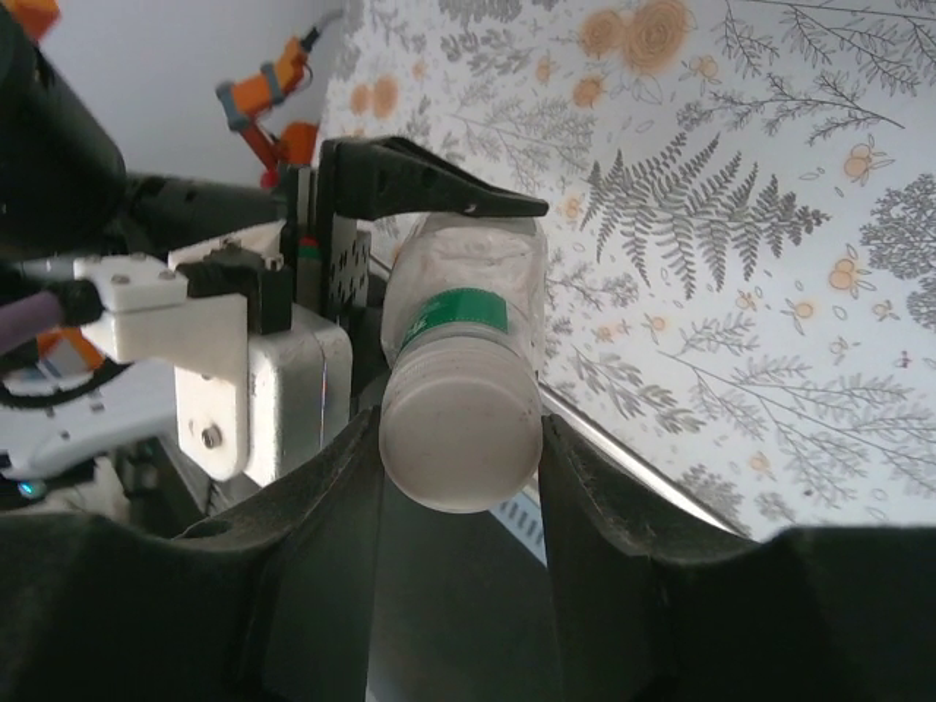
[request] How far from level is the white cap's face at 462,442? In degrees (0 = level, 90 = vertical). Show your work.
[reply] Normal (right, down, forward): (0.01, 0.29, -0.96)
Up: (-0.69, 0.09, -0.71)
Result: 45 degrees
